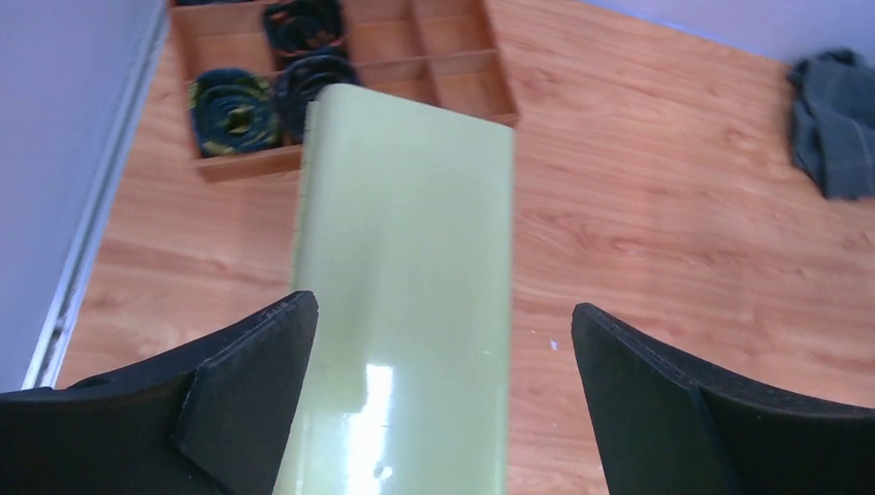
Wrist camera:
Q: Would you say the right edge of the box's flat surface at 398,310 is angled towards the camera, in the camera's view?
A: No.
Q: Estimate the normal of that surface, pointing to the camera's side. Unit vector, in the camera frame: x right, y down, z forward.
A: (0.30, -0.18, -0.94)
